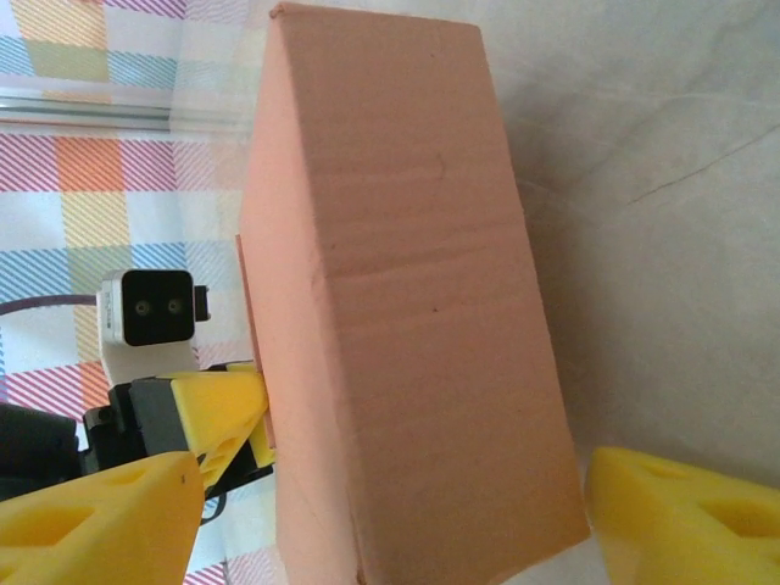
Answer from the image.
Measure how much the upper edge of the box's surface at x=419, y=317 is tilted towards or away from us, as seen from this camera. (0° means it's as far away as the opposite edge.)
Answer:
5° away
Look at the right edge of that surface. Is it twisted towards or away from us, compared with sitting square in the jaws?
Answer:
away
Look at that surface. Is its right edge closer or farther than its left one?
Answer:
farther
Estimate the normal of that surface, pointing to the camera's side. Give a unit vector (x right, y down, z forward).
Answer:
x=0.29, y=-0.13, z=-0.95
